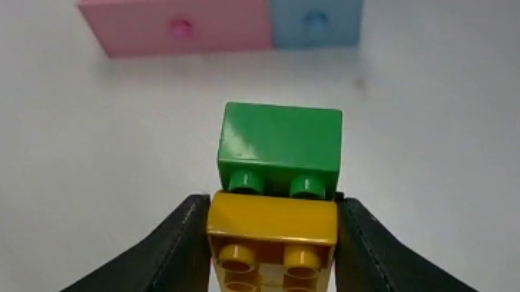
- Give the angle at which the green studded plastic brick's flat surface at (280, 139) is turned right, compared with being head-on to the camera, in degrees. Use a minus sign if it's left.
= 0
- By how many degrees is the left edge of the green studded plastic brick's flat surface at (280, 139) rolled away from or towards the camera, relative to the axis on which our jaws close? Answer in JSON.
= {"direction": "none", "degrees": 0}
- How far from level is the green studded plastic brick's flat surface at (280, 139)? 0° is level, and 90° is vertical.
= 6 degrees
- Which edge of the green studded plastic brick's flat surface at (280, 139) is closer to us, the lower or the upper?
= The lower edge
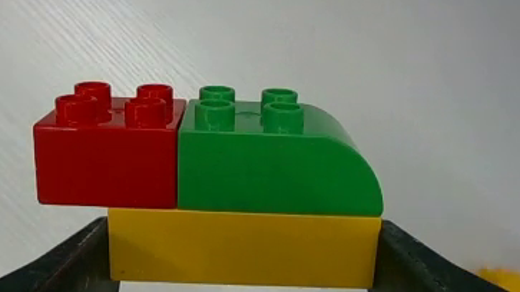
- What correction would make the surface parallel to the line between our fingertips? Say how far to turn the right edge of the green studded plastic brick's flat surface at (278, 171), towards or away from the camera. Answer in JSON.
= {"turn": "towards", "degrees": 2}
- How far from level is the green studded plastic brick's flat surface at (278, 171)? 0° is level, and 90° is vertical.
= 28 degrees
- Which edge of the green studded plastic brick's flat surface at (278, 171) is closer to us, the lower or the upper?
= The upper edge
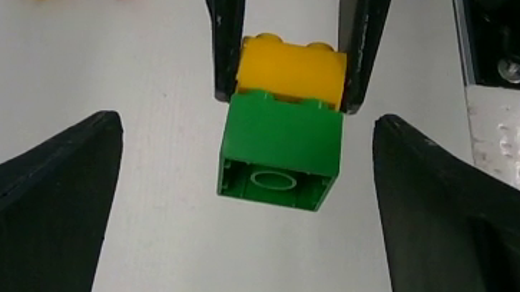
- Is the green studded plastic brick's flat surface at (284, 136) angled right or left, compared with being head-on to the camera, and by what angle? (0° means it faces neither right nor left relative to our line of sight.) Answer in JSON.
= {"direction": "right", "degrees": 8}
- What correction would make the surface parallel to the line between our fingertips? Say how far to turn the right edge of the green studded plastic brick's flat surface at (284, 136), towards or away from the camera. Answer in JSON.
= {"turn": "towards", "degrees": 6}
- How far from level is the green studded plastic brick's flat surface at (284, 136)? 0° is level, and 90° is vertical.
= 2 degrees
